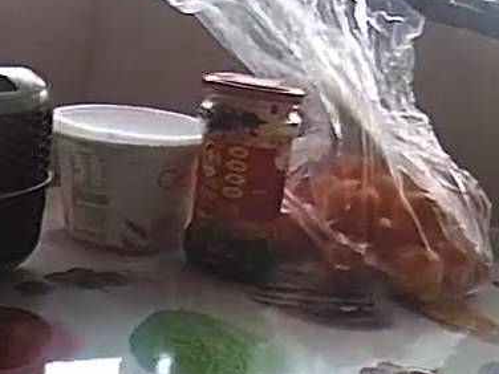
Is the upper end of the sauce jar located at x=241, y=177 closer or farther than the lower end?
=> closer
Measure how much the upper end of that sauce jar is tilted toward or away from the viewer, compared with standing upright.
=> 0°
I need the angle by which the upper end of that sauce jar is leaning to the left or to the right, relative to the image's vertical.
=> 9° to the right
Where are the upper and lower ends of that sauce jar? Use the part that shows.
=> x=255, y=76 and x=225, y=278
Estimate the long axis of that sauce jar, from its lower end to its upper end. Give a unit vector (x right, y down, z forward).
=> x=0.16, y=-0.95, z=-0.26
